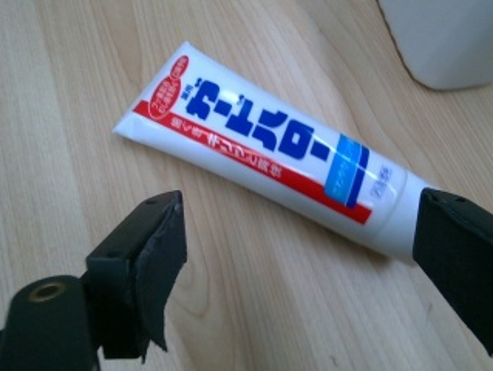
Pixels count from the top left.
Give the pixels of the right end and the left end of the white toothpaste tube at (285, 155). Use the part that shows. (427, 236) and (141, 74)
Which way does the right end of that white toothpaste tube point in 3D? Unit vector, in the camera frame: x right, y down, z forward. x=0.84, y=0.50, z=-0.23
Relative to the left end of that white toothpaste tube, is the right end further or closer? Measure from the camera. closer
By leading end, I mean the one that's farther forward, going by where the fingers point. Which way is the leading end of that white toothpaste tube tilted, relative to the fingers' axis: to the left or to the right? to the left
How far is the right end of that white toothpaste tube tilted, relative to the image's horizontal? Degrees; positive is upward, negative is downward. -30
